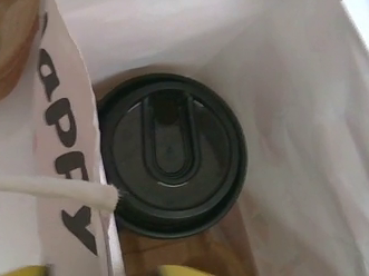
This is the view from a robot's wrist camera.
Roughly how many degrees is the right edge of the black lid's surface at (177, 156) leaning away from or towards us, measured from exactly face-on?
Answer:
18 deg away.
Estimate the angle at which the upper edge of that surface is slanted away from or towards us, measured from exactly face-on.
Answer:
10 deg away.
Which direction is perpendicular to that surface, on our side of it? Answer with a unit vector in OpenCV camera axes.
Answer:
x=0.32, y=-0.20, z=-0.93
